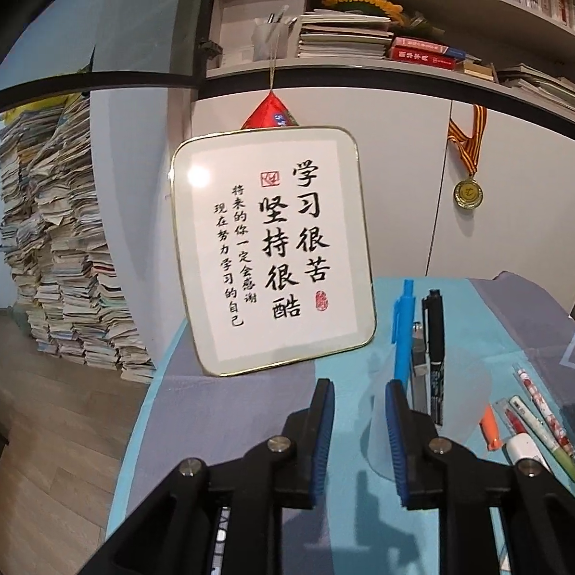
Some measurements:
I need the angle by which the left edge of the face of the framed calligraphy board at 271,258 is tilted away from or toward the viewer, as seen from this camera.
toward by 5°
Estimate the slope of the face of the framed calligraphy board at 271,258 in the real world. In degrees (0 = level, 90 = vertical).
64°
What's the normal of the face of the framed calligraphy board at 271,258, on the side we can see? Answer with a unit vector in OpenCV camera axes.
x=0.14, y=0.08, z=-0.99
